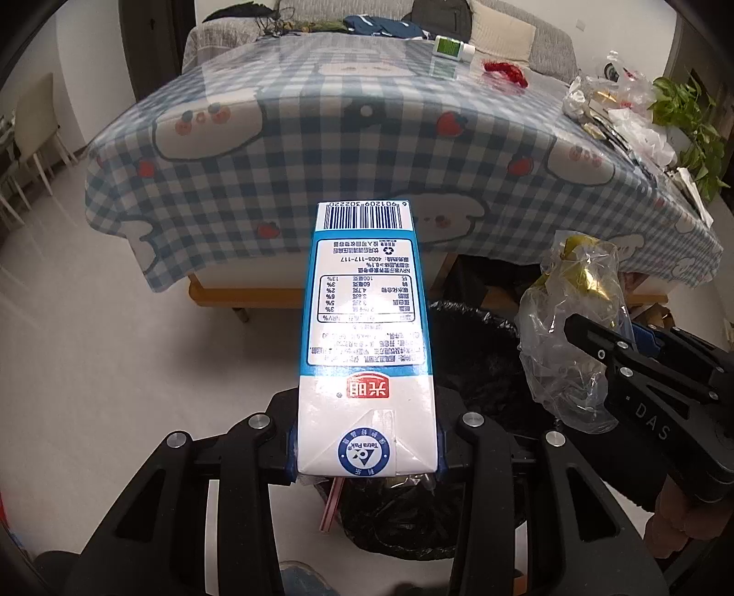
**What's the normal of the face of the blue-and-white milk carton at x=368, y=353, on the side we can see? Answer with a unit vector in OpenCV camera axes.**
[0.02, -0.49, -0.87]

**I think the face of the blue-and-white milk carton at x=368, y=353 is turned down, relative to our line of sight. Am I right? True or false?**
false

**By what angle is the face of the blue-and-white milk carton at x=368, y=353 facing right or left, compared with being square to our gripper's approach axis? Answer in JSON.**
{"direction": "none", "degrees": 0}

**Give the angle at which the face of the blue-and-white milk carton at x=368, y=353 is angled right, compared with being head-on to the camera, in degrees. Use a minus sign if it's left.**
2

